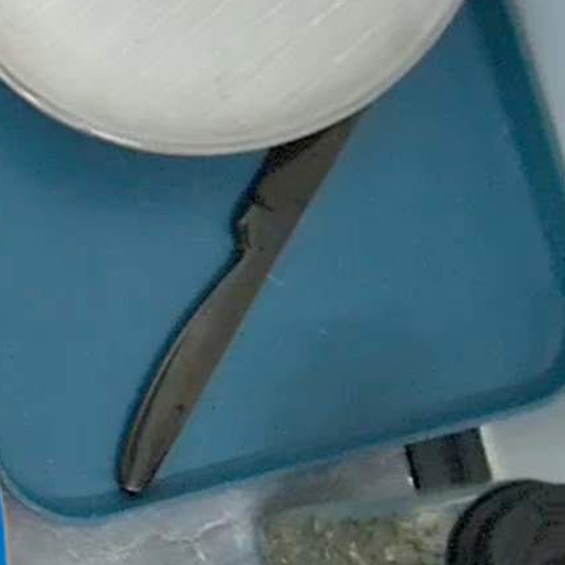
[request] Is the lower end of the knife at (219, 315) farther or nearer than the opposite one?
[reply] Nearer.
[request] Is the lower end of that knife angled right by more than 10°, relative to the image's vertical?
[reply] No.
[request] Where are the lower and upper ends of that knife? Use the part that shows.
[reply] (123, 491) and (331, 109)
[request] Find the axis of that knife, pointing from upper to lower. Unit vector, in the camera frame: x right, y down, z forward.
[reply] x=-0.38, y=0.82, z=-0.43
